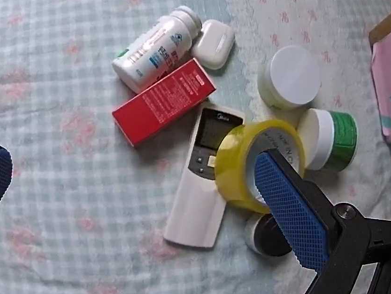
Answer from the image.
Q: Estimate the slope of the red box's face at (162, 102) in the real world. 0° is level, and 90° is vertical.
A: 4°
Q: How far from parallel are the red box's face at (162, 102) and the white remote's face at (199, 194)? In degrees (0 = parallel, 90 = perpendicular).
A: 2°
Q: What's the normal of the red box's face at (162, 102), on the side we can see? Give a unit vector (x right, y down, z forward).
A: x=0.21, y=-0.03, z=-0.98
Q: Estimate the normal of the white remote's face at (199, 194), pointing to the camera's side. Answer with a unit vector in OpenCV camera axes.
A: x=0.23, y=-0.07, z=-0.97
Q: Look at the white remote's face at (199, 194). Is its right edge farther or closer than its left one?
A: farther
